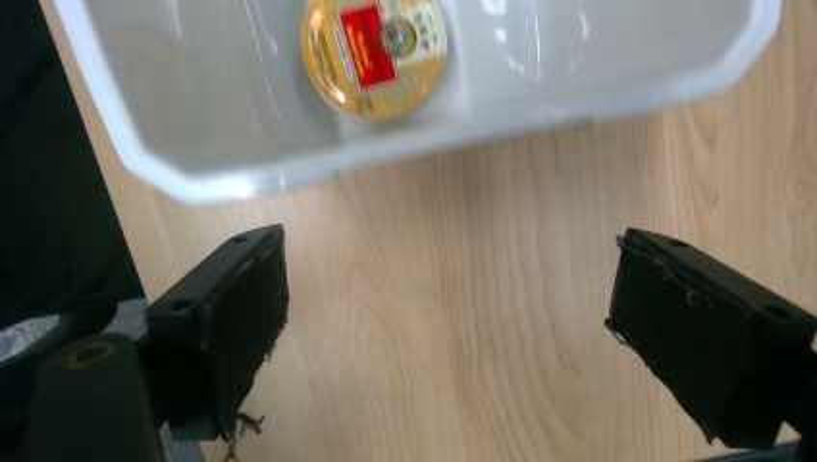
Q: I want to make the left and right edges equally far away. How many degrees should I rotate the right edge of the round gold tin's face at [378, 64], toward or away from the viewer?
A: turn it toward the viewer by 3°
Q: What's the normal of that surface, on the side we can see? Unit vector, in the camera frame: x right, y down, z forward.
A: (0.11, 0.19, -0.97)
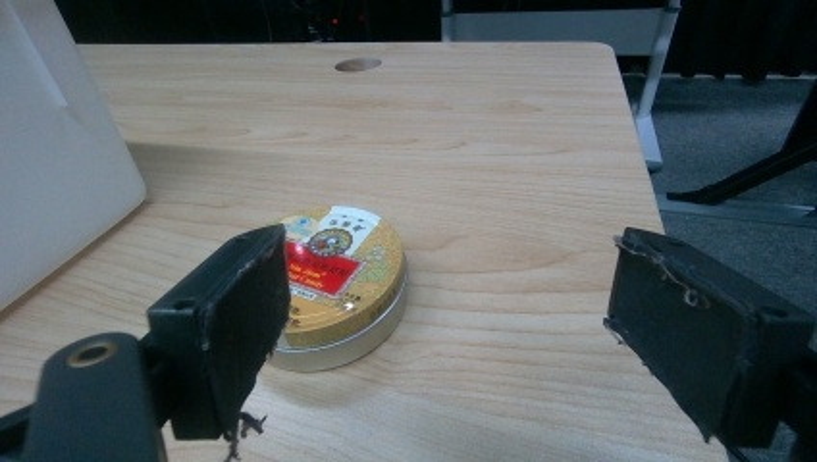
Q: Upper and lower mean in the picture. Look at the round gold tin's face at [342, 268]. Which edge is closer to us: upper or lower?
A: the lower edge
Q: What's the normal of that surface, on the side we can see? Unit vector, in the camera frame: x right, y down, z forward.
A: (-0.07, -0.78, -0.63)
